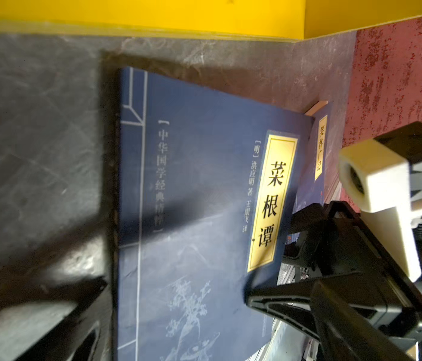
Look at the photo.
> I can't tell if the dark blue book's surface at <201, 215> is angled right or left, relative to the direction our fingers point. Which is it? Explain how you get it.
Normal (right, down, forward): (0.60, 0.21, -0.77)
Fingers: (-0.01, -0.45, 0.89)
Result: right
